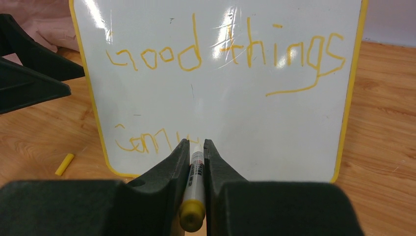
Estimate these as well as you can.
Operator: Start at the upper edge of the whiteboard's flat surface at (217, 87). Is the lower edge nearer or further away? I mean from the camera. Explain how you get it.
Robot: Normal (right, down, forward): (-0.17, 0.34, -0.93)
Result: Further away.
